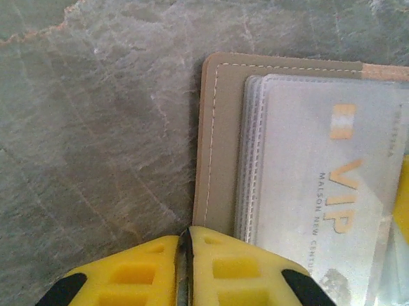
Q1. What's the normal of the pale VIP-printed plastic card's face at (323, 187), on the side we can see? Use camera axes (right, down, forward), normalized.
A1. [0.31, 0.25, -0.92]

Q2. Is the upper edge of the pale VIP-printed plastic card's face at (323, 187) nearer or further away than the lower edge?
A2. nearer

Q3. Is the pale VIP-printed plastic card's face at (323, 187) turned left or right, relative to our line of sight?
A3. right

